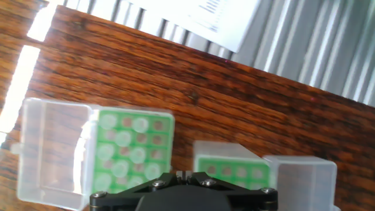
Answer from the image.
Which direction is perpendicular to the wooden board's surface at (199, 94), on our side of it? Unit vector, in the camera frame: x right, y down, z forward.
[-0.02, 0.03, -1.00]
